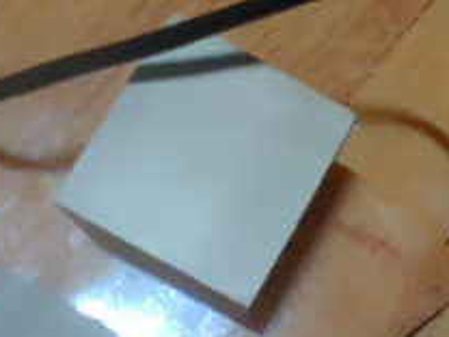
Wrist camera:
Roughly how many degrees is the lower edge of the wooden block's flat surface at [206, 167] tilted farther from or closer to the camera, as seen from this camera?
17 degrees closer.
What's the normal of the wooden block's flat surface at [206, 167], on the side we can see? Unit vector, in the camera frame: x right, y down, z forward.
x=0.03, y=-0.28, z=-0.96
